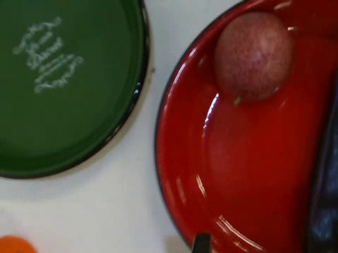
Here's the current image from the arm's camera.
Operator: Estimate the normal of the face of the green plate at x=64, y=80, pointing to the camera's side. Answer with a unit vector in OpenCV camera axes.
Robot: x=-0.31, y=-0.16, z=-0.94
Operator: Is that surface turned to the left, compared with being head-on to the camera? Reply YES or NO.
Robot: YES
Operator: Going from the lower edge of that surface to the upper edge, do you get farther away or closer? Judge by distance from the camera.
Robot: farther away
